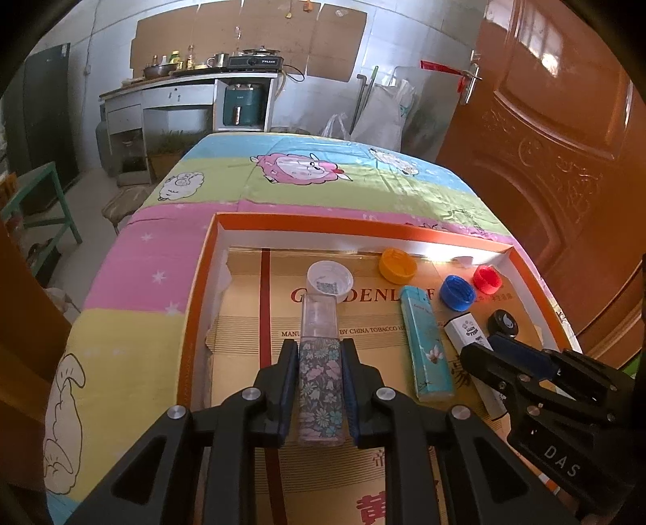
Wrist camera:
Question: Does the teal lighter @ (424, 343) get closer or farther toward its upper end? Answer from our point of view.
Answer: farther

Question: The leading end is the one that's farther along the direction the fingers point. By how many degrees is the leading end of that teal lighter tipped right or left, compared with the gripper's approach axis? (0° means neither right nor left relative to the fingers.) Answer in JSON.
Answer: {"direction": "right", "degrees": 4}

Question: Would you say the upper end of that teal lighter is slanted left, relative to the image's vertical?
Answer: yes

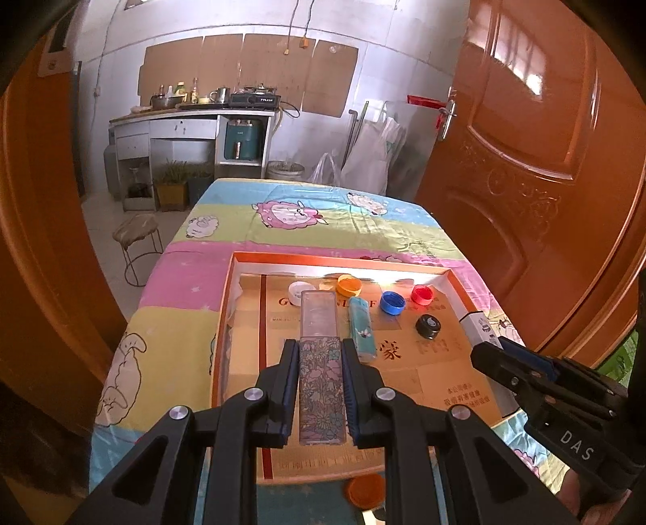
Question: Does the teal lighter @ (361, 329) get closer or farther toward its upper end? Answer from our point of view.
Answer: farther

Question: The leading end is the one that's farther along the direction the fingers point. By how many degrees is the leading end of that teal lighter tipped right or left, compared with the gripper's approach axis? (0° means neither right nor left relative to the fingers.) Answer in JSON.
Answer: {"direction": "none", "degrees": 0}

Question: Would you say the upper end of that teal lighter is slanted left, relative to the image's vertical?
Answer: yes

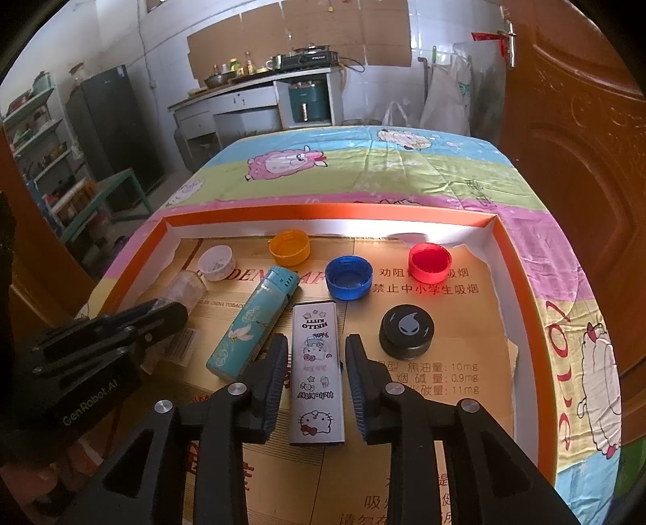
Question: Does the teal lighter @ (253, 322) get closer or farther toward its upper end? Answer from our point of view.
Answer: farther

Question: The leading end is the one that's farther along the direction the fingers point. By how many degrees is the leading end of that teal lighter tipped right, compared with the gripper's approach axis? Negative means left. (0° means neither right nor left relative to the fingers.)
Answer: 25

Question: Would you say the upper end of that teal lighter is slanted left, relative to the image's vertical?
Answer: no

